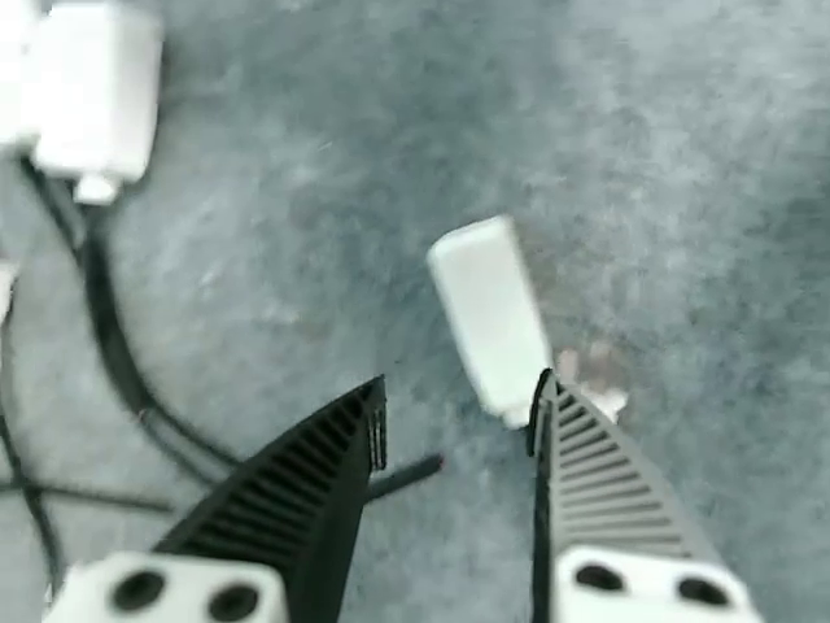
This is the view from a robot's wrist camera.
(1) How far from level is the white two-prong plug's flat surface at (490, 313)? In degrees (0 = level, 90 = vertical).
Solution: 3°
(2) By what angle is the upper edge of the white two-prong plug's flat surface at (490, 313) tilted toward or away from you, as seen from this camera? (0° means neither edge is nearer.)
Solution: toward by 7°
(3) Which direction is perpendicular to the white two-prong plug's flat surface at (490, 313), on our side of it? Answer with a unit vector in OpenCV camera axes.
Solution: x=-0.21, y=0.12, z=-0.97
